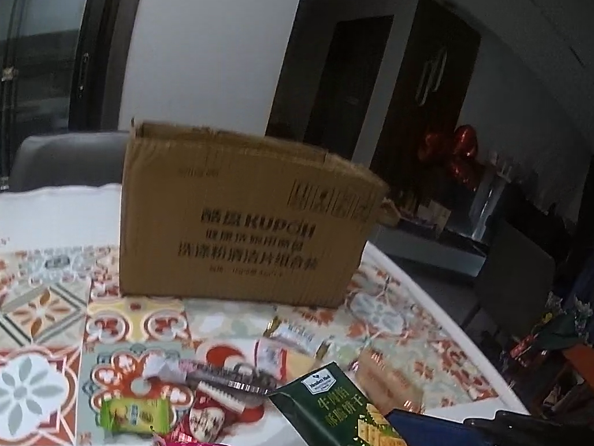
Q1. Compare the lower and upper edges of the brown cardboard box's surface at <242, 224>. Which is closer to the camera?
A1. Upper.

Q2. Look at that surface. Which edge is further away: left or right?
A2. Right.

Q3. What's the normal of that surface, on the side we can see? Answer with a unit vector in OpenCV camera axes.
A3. (0.28, 0.40, -0.87)

